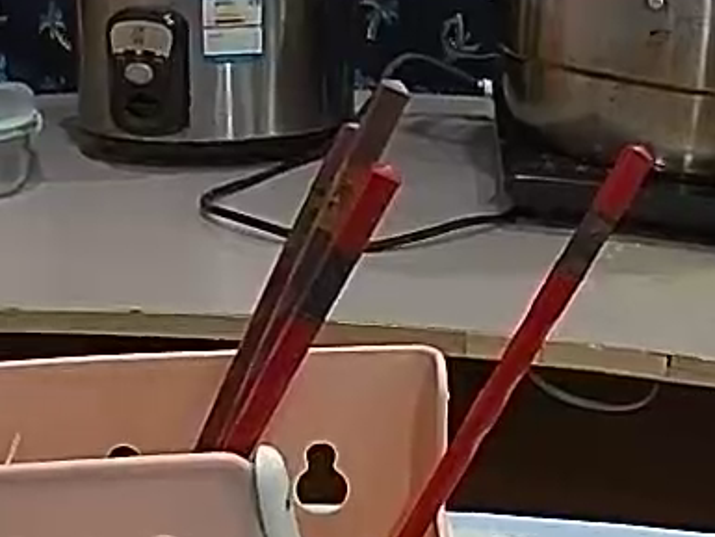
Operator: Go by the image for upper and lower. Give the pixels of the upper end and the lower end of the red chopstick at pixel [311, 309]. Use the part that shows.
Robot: [388, 167] and [235, 453]
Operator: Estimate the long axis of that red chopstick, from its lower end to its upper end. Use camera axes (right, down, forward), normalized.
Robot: (0.44, -0.81, -0.37)
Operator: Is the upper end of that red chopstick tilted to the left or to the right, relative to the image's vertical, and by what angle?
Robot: 28 deg right
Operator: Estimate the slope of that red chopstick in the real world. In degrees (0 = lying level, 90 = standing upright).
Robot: 63 deg
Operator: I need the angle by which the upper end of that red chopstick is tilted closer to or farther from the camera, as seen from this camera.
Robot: 25 deg closer
